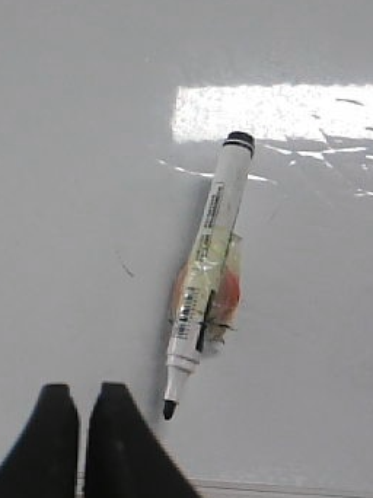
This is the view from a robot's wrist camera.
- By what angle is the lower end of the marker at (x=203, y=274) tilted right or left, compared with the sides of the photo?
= left by 15°
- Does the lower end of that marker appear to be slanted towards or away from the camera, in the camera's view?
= towards
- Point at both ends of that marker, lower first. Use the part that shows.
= (x=164, y=418) and (x=242, y=132)
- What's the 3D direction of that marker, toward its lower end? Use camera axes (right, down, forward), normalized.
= (-0.25, 0.90, -0.36)
